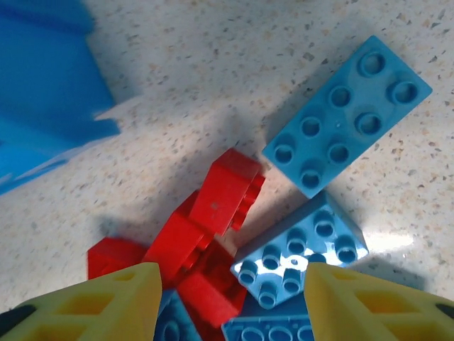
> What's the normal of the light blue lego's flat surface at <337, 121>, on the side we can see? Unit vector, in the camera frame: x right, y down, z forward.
(-0.28, 0.27, -0.92)
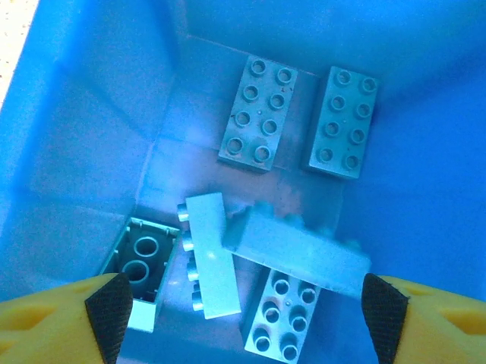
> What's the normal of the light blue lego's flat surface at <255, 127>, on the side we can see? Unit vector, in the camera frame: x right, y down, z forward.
(0.13, -0.05, -0.99)
